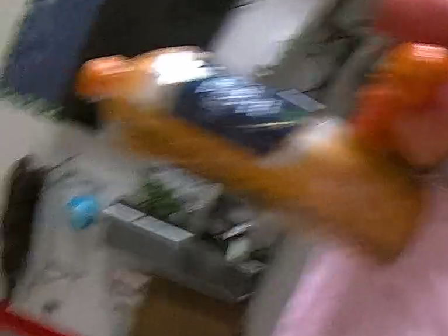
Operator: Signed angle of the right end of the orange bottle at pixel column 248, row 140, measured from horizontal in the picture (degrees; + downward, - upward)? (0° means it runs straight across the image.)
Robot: 27
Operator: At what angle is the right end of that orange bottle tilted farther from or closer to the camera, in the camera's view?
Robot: 0°
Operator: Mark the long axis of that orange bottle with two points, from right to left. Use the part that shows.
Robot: column 415, row 230 and column 85, row 61
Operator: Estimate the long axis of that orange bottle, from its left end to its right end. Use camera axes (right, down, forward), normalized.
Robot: [0.89, 0.45, -0.02]
